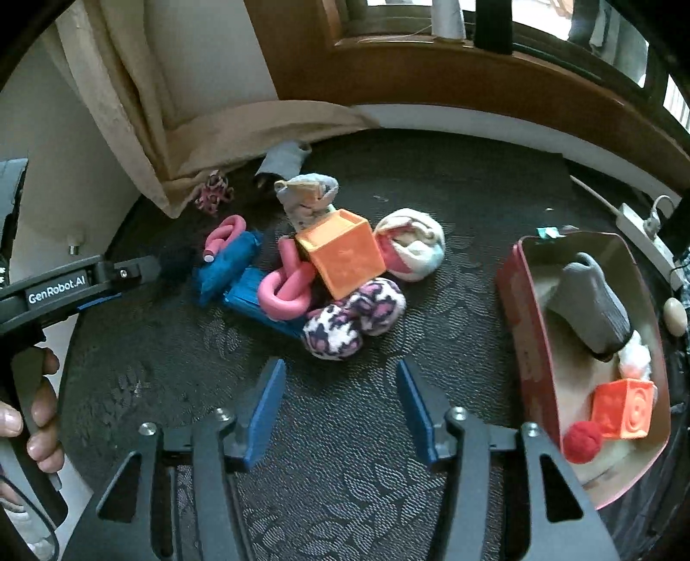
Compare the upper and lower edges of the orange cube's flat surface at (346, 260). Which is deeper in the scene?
the lower edge
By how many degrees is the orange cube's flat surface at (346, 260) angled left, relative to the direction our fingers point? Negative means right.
-21
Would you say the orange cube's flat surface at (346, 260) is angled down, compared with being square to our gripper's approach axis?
yes
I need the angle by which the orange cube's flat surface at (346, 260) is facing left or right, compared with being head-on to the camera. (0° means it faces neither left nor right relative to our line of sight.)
right by 23 degrees
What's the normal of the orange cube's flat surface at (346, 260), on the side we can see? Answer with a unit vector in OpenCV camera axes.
(0.37, 0.40, -0.84)
